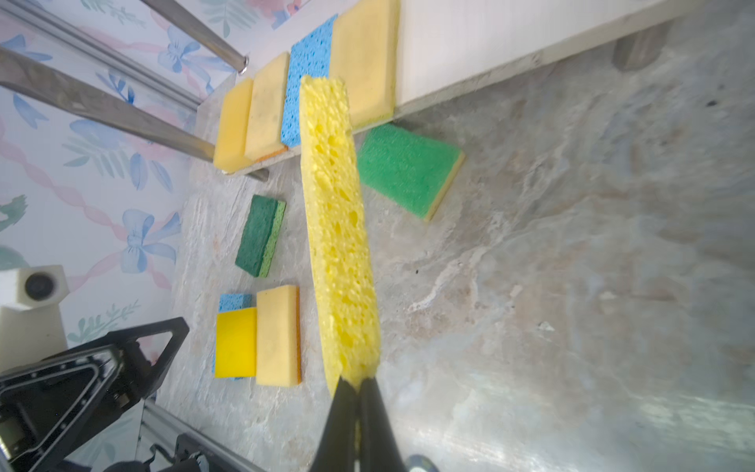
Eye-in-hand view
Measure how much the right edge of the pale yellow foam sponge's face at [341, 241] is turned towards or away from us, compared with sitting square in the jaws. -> Away by 12°.
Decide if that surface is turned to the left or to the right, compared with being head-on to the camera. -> Right.
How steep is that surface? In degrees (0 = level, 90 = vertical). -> 49°.
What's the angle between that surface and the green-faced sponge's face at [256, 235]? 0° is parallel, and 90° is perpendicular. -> 48°.
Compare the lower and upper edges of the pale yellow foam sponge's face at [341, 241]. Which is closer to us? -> Lower.
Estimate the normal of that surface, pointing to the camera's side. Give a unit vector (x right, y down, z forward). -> [0.28, -0.21, -0.94]
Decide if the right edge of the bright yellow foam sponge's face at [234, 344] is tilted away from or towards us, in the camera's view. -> Towards.
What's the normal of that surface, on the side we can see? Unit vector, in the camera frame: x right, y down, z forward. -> [-0.34, -0.25, -0.91]
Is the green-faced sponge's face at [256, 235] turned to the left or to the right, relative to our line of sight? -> Left.
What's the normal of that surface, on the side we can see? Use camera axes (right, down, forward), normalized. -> [-0.53, -0.17, -0.83]
